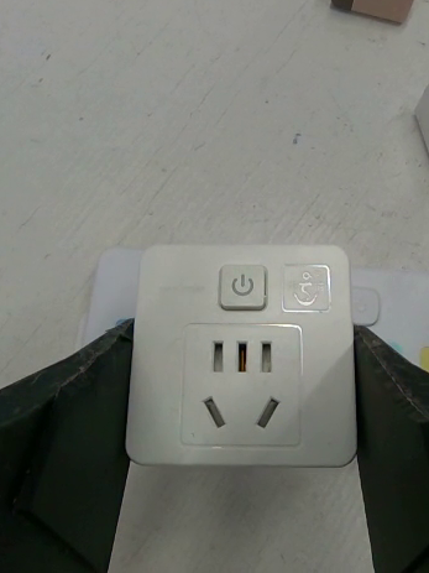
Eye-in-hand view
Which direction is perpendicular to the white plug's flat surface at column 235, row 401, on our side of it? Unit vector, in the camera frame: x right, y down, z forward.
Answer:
x=-0.12, y=-0.24, z=-0.96
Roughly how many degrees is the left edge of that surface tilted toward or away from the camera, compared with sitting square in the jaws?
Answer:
1 deg away from the camera
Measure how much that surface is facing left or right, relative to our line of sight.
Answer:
4 deg left
